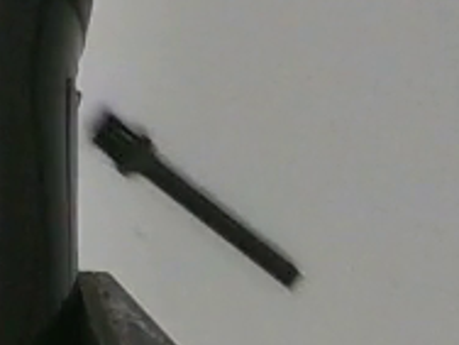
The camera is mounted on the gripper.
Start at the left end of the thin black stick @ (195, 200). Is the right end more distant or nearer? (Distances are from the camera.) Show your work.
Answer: Ends: right (298, 282); left (95, 121)
Axis, left to right (right, down, forward): [0.73, 0.60, 0.32]
Result: more distant
